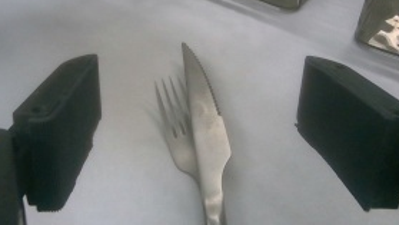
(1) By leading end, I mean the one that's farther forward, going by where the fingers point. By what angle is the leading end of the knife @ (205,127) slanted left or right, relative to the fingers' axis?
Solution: 4° left.
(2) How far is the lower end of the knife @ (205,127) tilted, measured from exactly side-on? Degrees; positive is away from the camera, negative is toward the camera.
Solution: -34
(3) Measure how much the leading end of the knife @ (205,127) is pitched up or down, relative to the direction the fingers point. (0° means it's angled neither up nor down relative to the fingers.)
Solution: 26° up.
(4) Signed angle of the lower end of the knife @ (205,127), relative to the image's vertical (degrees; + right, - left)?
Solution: 9
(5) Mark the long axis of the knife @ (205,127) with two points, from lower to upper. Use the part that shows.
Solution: (221,224) and (191,42)
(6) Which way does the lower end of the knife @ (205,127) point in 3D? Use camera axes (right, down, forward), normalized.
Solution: (0.12, 0.82, -0.56)
